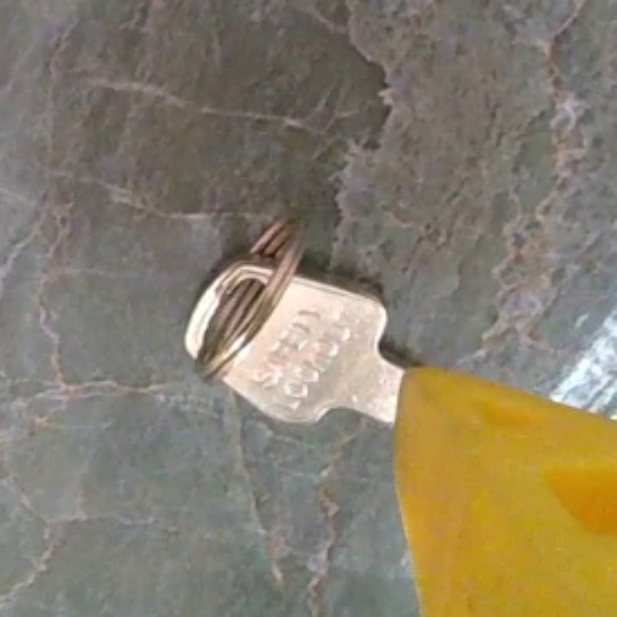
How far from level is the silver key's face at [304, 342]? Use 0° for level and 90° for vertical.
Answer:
3°.
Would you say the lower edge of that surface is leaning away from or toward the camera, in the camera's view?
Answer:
Away.
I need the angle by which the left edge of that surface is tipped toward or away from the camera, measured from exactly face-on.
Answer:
3° away.
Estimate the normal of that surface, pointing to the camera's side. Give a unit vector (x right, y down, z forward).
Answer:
[-0.04, 0.57, -0.82]
